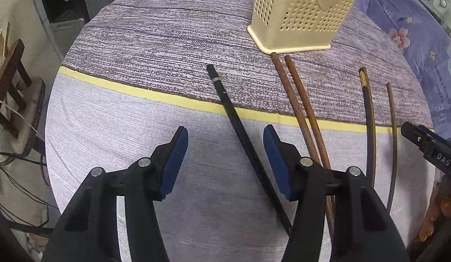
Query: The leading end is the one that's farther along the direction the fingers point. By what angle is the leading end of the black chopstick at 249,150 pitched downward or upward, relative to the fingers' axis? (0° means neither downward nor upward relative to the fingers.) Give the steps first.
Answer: Ends: upper 208,64; lower 291,232
Axis, lower to upper (right, down, forward): x=-0.38, y=-0.87, z=0.31
Fingers: x=-0.01, y=-0.51, z=0.86
Result: 40° up
